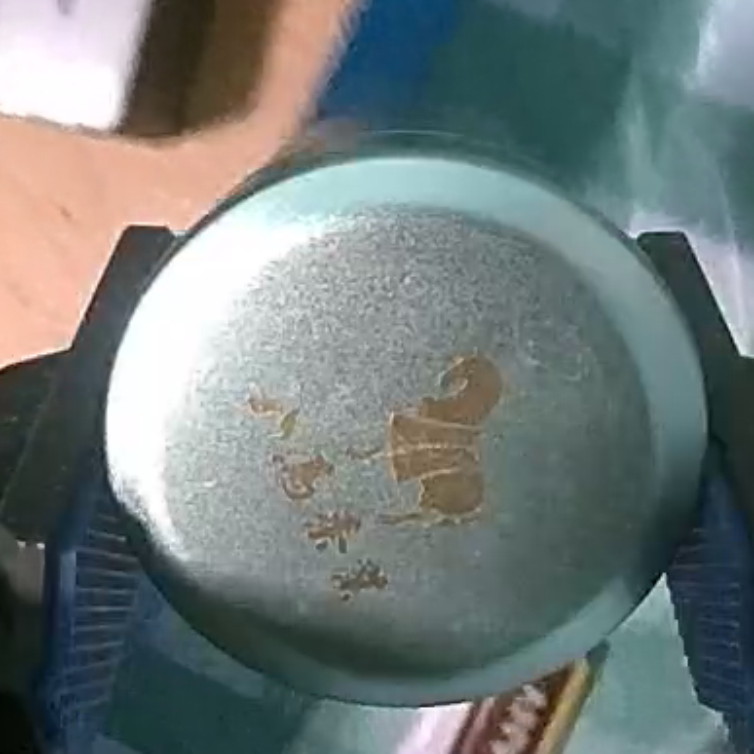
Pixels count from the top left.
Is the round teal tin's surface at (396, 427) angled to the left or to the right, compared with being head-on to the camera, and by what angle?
Left by 1 degree.
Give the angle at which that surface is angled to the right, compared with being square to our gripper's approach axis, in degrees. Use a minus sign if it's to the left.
-1
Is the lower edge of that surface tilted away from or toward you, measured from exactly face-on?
Away.
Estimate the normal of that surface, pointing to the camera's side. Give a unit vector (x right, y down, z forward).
(-0.03, 0.17, -0.99)
